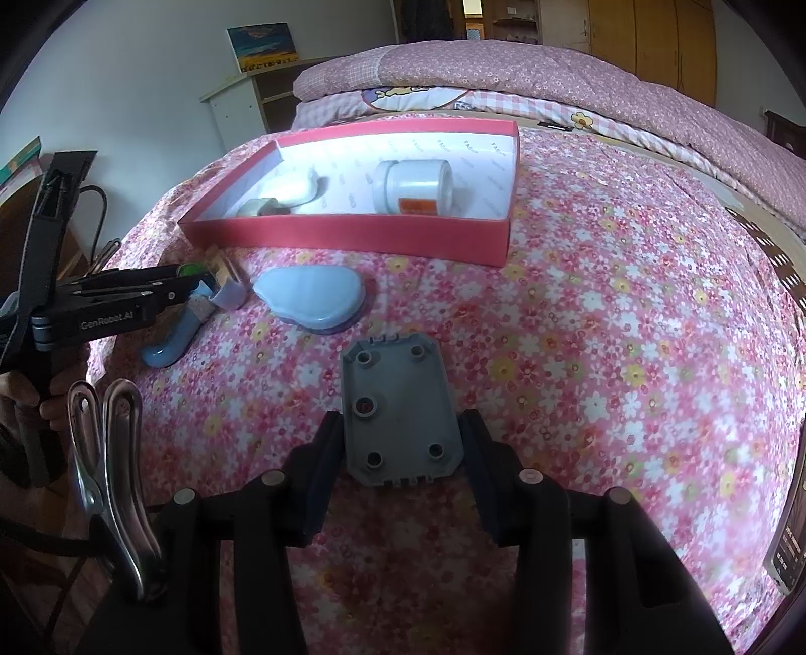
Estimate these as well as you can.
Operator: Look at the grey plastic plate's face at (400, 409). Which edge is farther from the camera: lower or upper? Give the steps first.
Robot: Normal (right, down, forward): [-0.08, -0.57, -0.82]
Result: the upper edge
